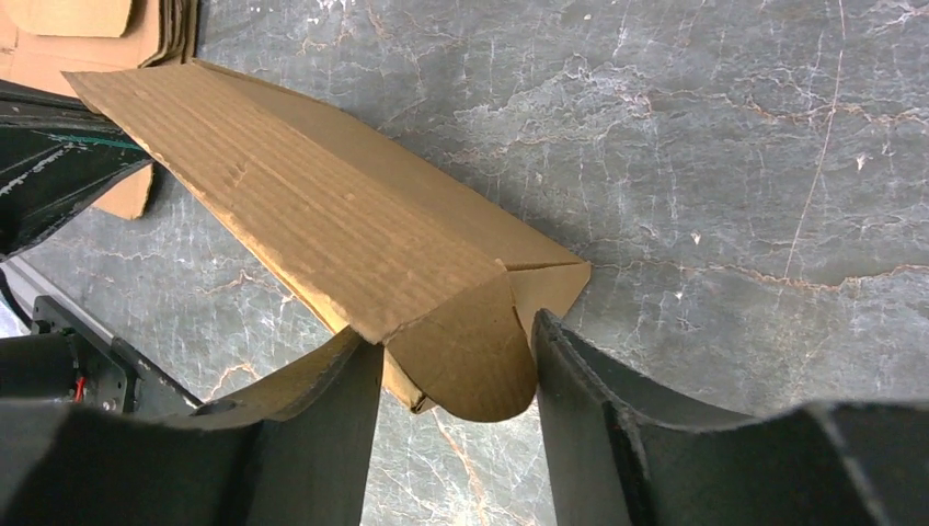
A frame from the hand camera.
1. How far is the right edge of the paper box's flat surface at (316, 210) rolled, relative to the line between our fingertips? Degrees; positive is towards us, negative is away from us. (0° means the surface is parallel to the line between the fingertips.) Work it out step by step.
Normal (right, down, forward): (0.12, -0.73, -0.67)
Line between the fingertips: (1.00, 0.00, 0.00)
Result: -7
